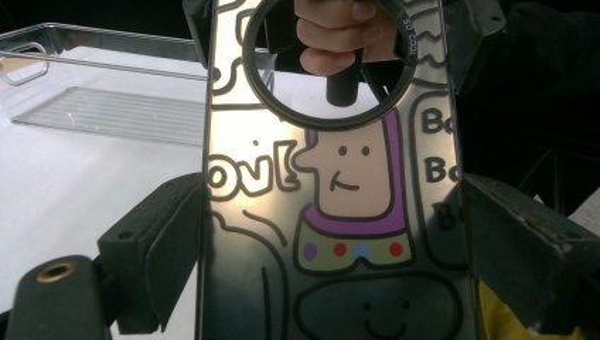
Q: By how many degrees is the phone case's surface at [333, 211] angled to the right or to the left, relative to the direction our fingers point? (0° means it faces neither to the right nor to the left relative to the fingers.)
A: 0 degrees
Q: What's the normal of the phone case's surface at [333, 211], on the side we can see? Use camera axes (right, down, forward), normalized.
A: x=-0.01, y=-0.21, z=-0.98
